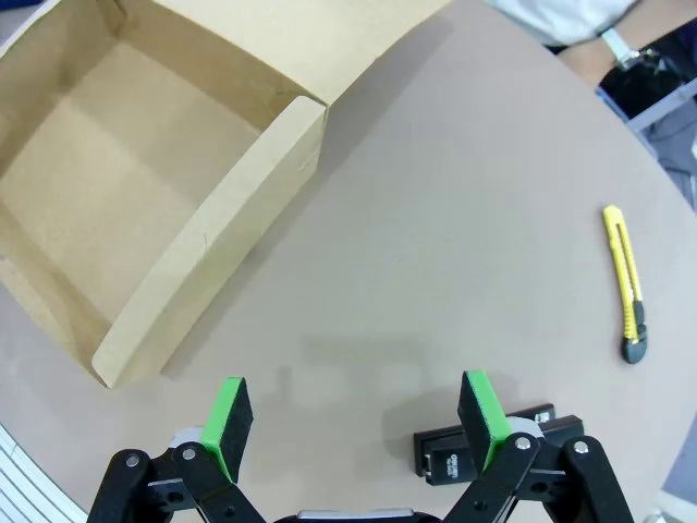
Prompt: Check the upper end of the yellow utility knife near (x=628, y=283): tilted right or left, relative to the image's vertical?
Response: Left

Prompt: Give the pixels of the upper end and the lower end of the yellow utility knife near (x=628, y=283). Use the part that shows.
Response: (x=611, y=205) and (x=639, y=362)

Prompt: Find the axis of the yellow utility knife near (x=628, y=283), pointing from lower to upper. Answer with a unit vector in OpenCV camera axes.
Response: x=-0.13, y=-0.97, z=0.20

